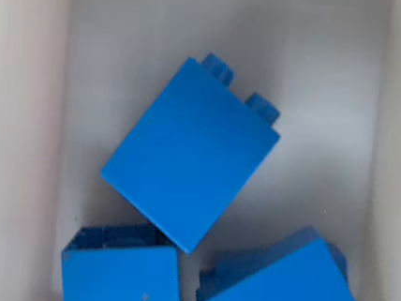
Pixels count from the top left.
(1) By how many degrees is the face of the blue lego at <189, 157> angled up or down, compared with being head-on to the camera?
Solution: 4 deg down
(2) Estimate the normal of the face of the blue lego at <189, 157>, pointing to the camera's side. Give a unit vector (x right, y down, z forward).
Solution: (-0.02, 0.06, -1.00)
